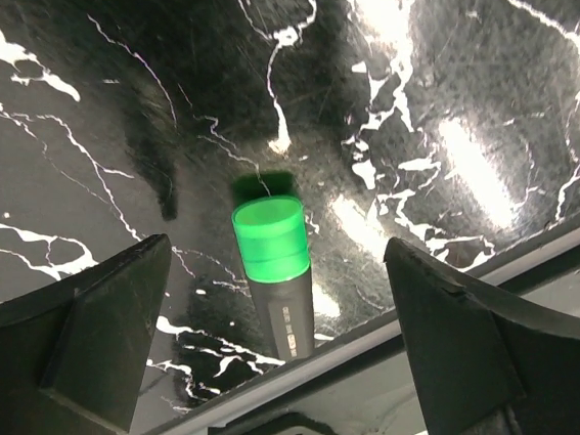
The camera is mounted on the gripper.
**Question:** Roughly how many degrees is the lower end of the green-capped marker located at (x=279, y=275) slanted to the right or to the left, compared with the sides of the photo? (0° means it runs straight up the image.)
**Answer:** to the right by 11°

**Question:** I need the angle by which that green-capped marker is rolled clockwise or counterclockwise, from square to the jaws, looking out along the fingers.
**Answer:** counterclockwise by 7°

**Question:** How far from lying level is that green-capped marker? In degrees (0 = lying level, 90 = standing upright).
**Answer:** 2°

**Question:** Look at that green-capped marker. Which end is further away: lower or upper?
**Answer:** the lower end

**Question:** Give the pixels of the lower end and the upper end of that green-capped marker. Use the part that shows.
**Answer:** (x=295, y=358) and (x=264, y=197)

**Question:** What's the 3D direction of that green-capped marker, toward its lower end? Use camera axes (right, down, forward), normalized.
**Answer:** [0.10, 0.71, 0.69]

